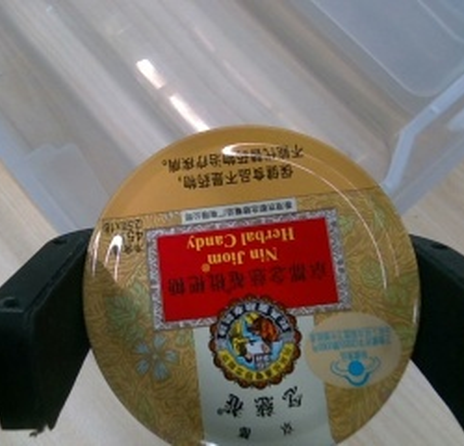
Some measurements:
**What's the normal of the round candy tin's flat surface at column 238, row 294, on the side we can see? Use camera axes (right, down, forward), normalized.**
(0.03, -0.10, -0.99)

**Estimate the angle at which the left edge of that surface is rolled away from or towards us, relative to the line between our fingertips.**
3 deg away from us

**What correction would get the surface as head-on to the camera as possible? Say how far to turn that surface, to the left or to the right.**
turn it 3 deg to the left

